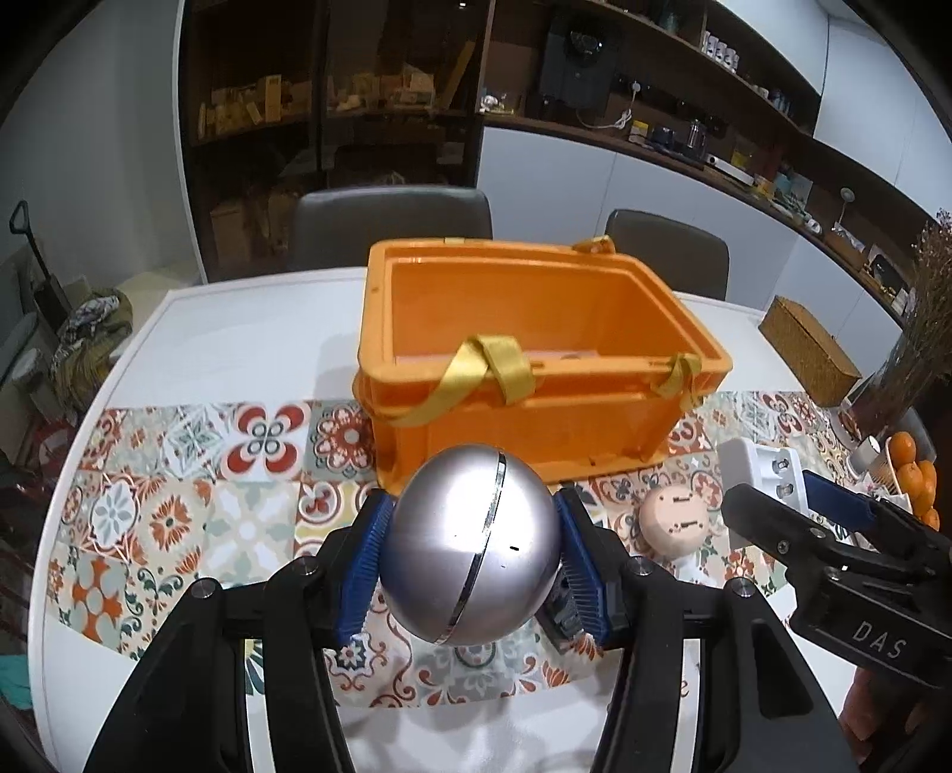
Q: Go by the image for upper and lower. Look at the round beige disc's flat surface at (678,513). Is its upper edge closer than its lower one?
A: no
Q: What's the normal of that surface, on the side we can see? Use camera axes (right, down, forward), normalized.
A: x=-0.01, y=-0.73, z=-0.68
